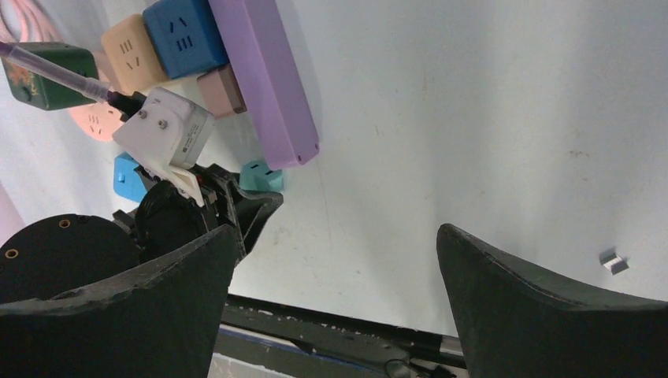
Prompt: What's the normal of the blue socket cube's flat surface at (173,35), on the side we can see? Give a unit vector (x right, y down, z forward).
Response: [-0.40, 0.40, -0.83]

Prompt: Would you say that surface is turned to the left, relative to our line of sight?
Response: Yes.

